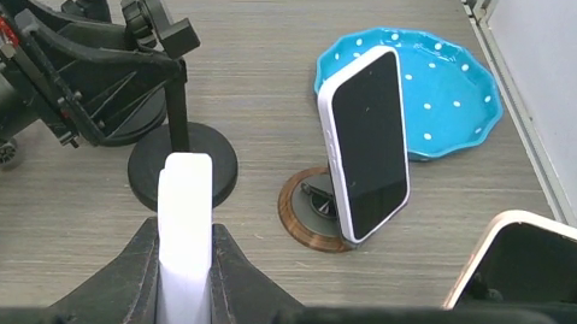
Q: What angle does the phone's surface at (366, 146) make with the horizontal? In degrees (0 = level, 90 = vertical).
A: 65 deg.
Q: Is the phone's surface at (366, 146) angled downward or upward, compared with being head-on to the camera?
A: Down.
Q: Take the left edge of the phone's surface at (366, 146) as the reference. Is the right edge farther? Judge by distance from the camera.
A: Yes.
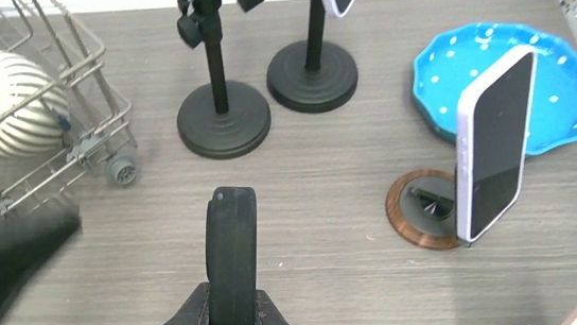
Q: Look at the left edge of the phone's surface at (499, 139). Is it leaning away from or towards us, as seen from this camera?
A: Towards.
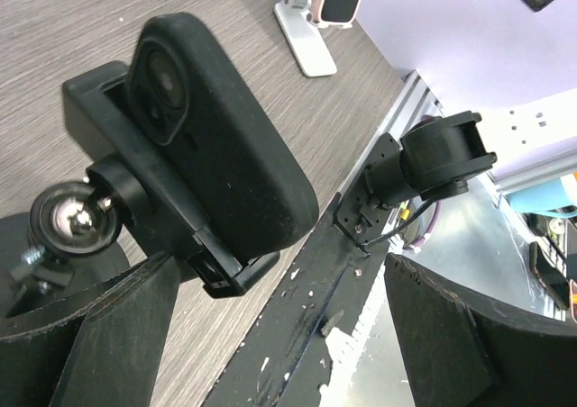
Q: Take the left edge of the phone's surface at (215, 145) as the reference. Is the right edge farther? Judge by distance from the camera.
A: No.
